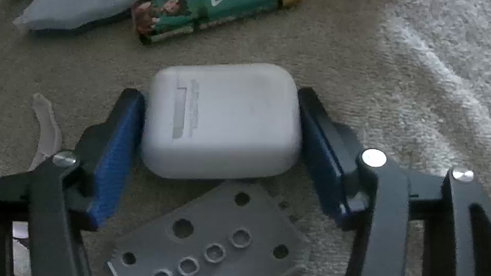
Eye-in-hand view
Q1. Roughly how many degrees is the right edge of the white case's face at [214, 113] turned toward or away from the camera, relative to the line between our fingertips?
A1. Toward by 4 degrees

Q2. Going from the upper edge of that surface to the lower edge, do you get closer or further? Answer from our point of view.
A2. Closer

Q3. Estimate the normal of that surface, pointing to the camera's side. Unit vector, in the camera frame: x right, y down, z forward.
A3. [0.02, -0.32, -0.95]

